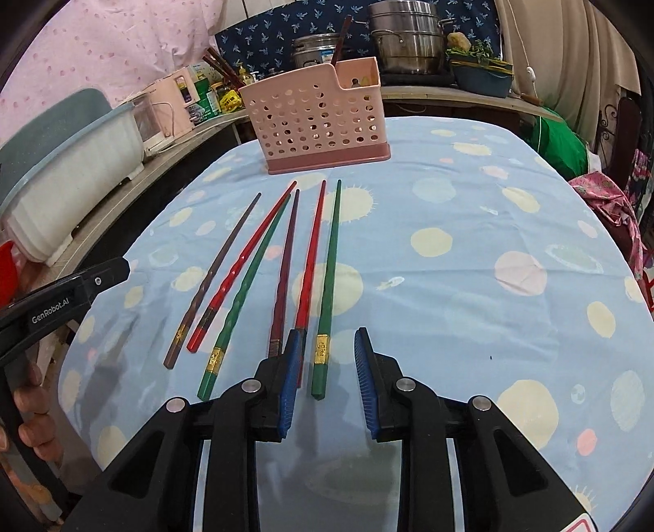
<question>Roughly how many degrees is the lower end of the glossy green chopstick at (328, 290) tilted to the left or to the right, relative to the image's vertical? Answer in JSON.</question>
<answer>{"direction": "left", "degrees": 6}</answer>
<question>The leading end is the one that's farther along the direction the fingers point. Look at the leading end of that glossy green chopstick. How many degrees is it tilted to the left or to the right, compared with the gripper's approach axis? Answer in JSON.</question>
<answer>{"direction": "right", "degrees": 5}</answer>
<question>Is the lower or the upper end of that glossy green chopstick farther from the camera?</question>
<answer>Upper</answer>
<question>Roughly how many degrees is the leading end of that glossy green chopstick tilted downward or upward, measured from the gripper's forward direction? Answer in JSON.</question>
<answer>{"direction": "up", "degrees": 33}</answer>
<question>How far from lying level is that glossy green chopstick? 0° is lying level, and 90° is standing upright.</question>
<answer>1°</answer>
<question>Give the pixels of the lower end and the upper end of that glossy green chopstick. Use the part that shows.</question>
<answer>(316, 399) and (339, 179)</answer>
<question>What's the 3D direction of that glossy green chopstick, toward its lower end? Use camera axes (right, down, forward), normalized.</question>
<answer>x=-0.08, y=0.71, z=-0.70</answer>
